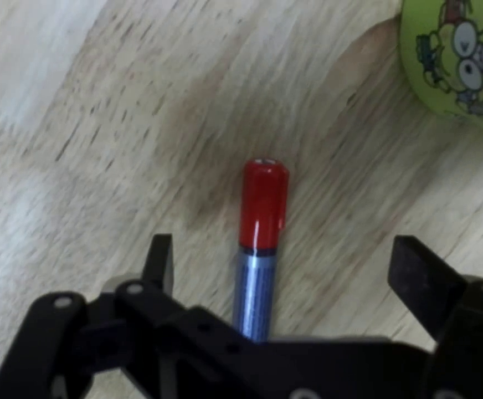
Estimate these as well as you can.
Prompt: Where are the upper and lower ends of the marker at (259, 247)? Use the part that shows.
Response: (268, 159) and (250, 340)

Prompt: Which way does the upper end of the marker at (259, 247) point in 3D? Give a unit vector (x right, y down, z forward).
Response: (0.08, -0.95, -0.29)

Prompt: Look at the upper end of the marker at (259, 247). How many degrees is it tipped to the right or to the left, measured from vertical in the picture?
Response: 6° right.

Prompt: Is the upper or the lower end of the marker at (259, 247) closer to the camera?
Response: Upper.

